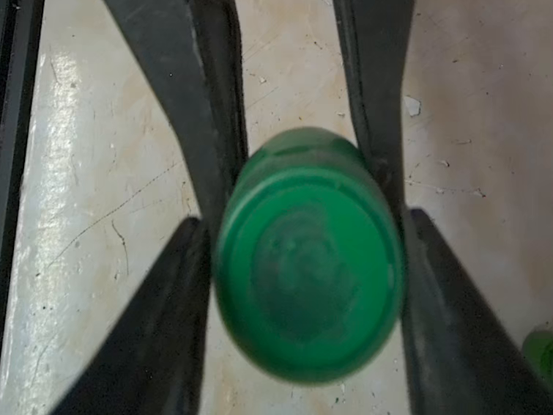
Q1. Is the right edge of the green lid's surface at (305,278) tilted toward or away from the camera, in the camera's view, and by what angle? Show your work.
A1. Normal (right, down, forward): (-0.06, 0.27, -0.96)
Result: toward by 1°

